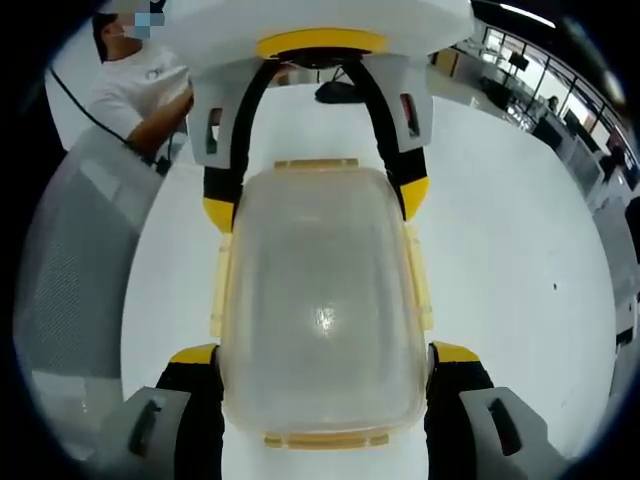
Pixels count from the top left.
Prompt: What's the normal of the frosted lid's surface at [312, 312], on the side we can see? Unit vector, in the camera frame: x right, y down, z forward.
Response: [0.03, -0.43, -0.90]

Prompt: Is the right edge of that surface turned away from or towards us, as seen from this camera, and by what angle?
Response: 0°

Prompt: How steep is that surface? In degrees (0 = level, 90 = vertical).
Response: 4°

